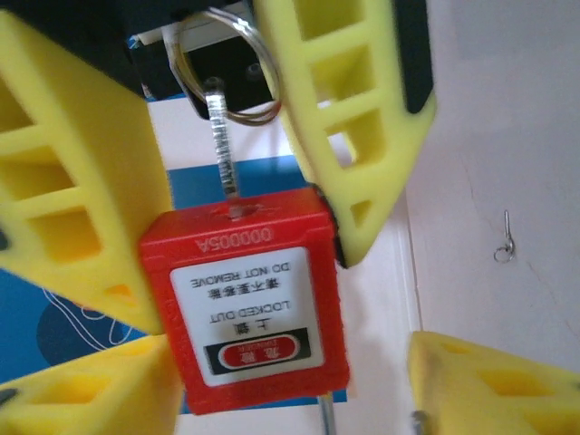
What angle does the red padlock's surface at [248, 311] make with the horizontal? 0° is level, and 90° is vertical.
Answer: 86 deg
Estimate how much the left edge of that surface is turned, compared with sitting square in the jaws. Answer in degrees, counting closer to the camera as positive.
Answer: 3
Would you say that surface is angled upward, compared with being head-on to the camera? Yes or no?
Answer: no
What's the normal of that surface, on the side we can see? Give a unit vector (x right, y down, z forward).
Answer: x=0.05, y=0.30, z=-0.95
